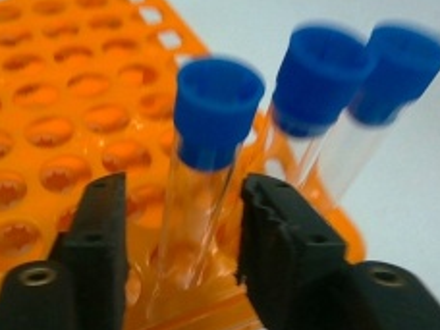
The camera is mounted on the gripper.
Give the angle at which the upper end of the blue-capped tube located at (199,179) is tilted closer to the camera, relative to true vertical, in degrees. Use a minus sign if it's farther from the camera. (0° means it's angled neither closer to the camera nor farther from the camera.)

-1

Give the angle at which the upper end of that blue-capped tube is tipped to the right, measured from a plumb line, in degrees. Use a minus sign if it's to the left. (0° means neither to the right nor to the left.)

-1

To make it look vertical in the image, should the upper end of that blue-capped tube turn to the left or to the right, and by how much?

Turn it 12° to the left

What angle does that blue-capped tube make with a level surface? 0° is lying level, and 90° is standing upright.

89°

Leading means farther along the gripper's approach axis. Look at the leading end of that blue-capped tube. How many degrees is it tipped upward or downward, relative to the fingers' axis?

56° downward

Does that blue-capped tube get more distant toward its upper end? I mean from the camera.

No

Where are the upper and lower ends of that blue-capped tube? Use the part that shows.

(224,59) and (173,296)

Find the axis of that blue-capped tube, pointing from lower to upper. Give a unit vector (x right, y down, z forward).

[0.17, -0.68, -0.71]

